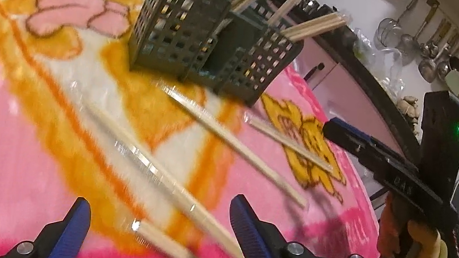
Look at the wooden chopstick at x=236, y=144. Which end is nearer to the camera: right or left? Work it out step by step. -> Ends: right x=305, y=206; left x=162, y=86
Axis, left to right (right, down, forward): [0.77, 0.62, 0.14]
Result: Left.
